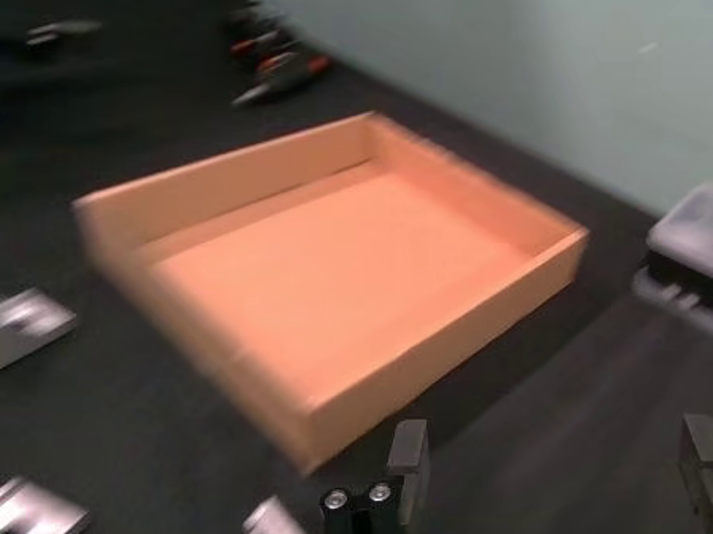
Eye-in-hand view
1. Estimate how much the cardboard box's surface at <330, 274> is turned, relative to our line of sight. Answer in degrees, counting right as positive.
0
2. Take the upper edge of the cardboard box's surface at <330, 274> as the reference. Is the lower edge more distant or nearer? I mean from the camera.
Nearer
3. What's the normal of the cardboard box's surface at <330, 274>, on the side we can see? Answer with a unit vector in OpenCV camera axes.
(0.03, -0.77, -0.64)
